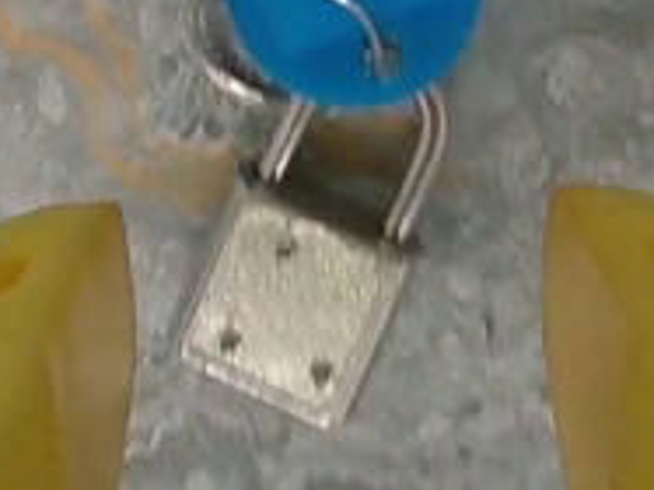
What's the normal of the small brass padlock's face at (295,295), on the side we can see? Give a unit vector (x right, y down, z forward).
x=-0.15, y=0.41, z=-0.90
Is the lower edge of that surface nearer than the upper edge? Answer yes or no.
no
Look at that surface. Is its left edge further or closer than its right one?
further
